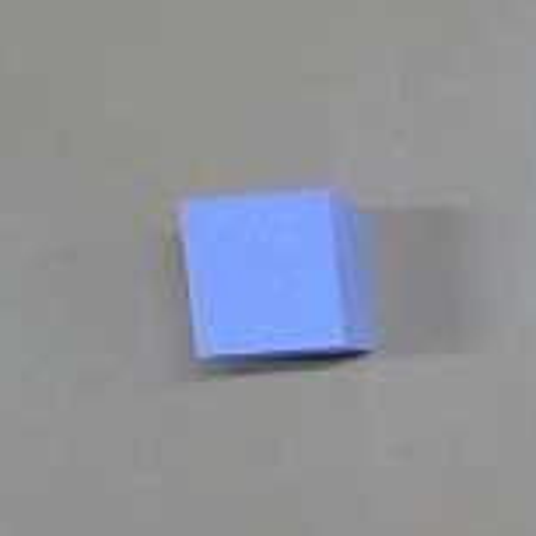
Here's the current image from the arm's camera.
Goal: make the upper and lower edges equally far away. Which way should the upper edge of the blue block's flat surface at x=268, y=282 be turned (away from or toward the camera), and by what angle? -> turn it toward the camera by 2 deg
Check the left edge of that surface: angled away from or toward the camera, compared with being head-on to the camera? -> away
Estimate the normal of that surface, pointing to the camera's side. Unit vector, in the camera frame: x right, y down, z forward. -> [-0.26, -0.05, -0.96]
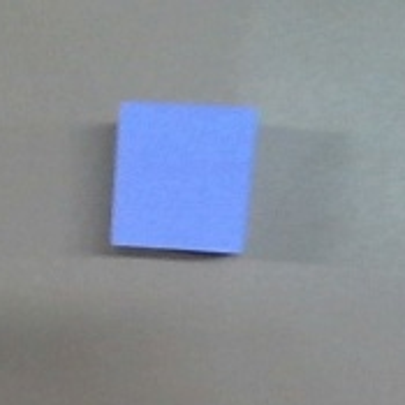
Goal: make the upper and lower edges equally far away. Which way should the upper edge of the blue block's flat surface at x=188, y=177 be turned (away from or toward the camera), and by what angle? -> turn it toward the camera by 2 deg
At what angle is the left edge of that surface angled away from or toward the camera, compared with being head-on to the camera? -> away by 4 deg
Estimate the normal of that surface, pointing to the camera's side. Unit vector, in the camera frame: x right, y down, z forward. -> [-0.06, -0.01, -1.00]
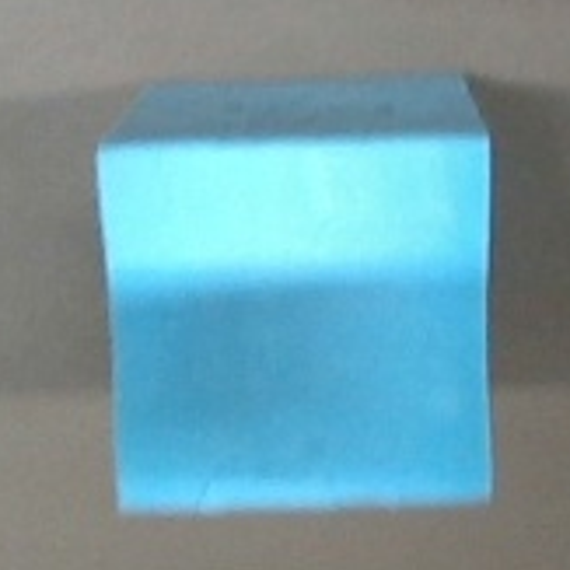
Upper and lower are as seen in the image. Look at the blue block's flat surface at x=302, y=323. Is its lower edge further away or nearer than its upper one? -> further away
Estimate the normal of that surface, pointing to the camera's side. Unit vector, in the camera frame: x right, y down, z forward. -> [-0.04, 0.26, -0.96]
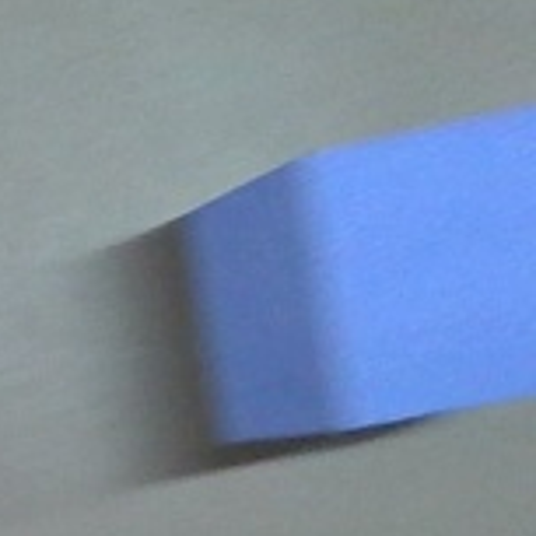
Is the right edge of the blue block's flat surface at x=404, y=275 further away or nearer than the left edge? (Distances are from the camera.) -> further away
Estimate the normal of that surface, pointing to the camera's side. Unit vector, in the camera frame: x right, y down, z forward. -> [0.39, -0.12, -0.91]
